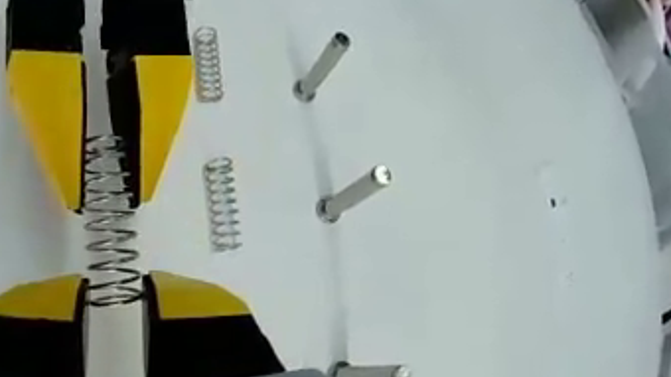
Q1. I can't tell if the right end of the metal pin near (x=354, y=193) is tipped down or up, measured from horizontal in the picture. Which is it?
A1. Up.

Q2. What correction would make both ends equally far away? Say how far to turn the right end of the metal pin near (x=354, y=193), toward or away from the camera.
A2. Turn it 51° away from the camera.

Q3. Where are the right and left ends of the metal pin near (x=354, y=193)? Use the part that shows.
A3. (x=389, y=171) and (x=318, y=215)

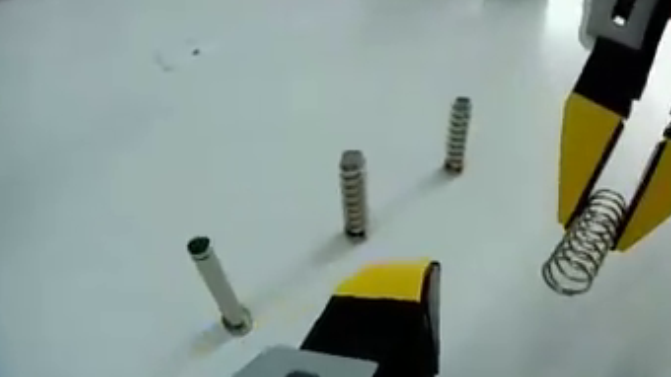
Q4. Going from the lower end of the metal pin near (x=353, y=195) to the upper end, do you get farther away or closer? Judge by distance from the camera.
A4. Closer.

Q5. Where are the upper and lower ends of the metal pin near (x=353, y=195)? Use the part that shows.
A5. (x=352, y=150) and (x=356, y=239)

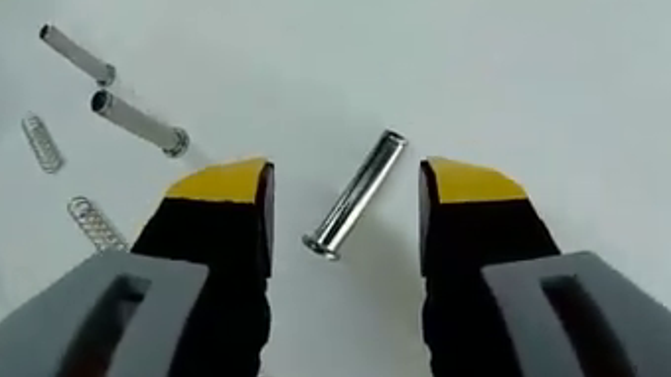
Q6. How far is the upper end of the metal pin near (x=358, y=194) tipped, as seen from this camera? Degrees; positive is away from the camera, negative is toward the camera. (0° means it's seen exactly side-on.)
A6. -6

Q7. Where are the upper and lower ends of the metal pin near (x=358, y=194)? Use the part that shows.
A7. (x=397, y=133) and (x=317, y=253)

